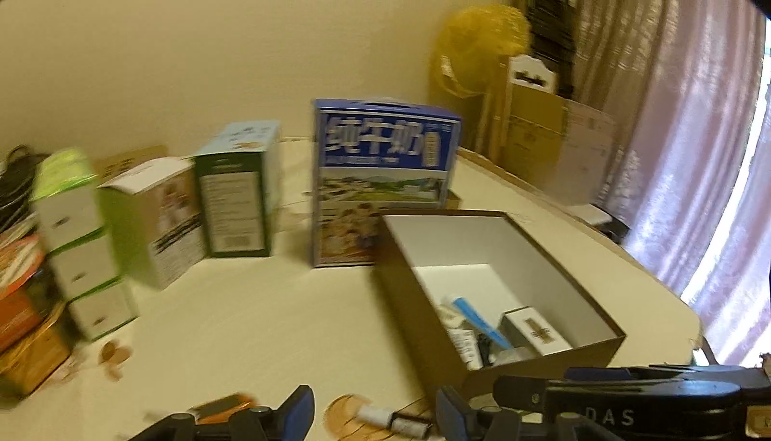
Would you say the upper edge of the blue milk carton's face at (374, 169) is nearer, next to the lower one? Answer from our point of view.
Yep.
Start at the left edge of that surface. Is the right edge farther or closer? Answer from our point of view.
Farther.
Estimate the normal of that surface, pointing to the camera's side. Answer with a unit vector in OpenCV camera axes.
(0.24, 0.44, -0.86)
